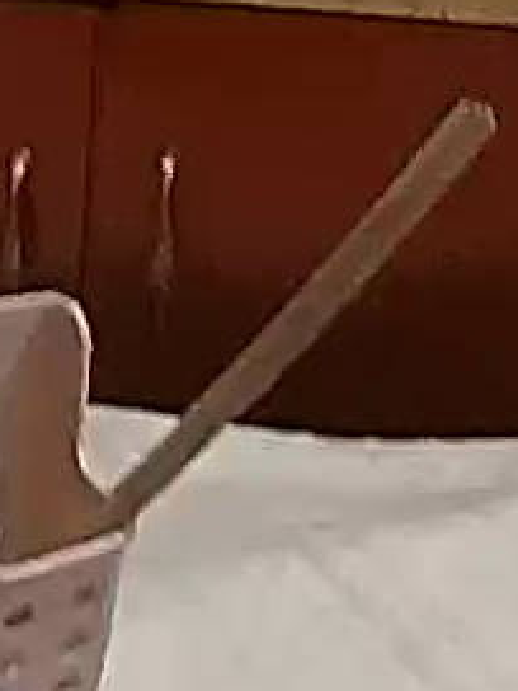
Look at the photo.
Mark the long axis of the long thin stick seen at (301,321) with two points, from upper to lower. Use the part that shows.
(489,105) and (101,528)
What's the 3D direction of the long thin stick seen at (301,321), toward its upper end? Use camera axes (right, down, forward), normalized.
[0.65, -0.68, -0.34]
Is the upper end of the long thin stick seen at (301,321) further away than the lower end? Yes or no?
No
